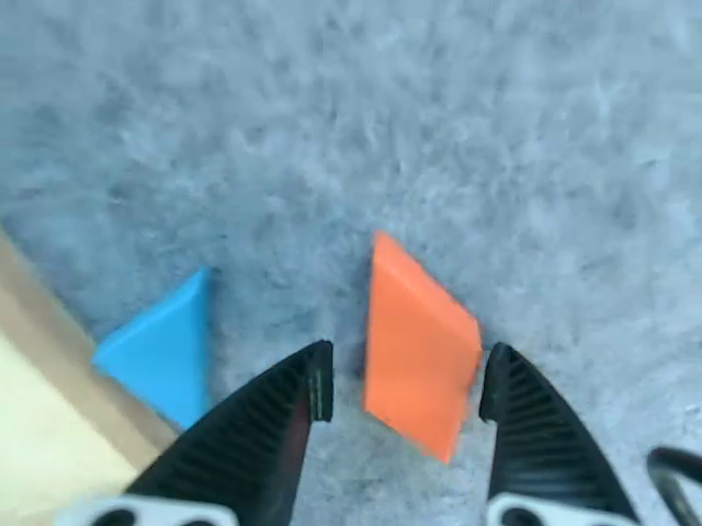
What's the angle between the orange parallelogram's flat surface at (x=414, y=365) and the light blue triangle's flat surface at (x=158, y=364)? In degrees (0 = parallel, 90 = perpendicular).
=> 5°
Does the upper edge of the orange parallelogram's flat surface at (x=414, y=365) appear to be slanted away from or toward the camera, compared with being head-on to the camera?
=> toward
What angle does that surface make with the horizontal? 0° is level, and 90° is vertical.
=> 1°
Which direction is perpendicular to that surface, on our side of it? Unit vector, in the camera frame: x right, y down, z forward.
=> x=-0.04, y=0.49, z=-0.87
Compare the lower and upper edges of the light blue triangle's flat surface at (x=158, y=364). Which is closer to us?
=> upper
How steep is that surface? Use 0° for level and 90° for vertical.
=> 4°
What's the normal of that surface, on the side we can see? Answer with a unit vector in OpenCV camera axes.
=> x=0.04, y=0.51, z=-0.86
